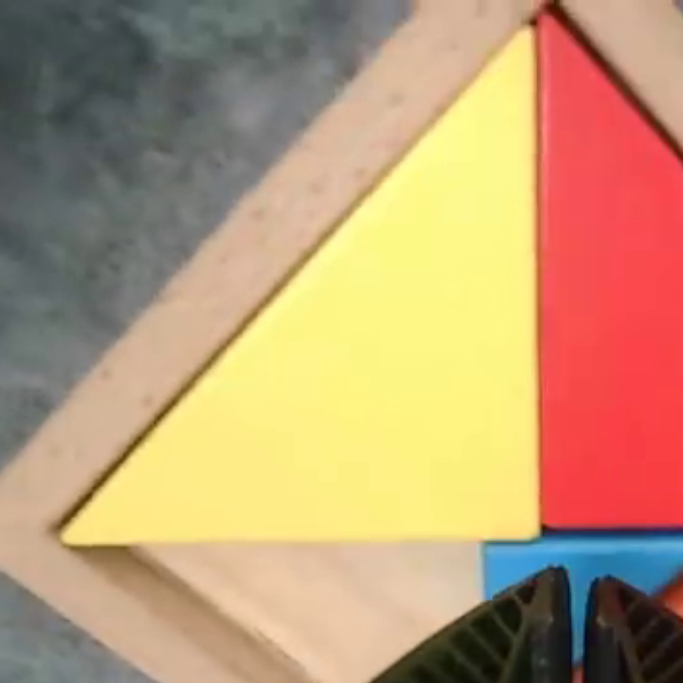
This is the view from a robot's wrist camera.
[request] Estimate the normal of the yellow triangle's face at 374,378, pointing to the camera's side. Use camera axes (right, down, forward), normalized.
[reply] [-0.23, 0.23, -0.95]
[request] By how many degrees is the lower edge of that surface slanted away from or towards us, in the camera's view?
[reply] Away by 16°
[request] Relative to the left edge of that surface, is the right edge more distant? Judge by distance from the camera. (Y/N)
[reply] N
